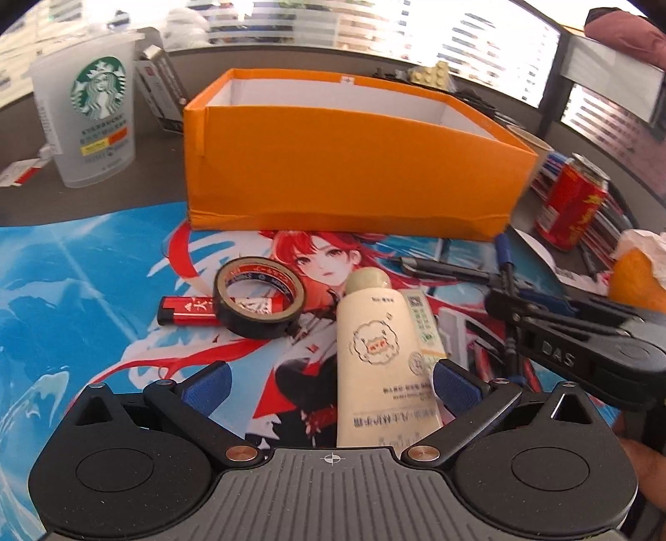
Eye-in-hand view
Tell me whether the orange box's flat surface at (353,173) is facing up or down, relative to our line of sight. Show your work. Normal (right, down, forward): x=0.12, y=0.69, z=-0.71
Result: Down
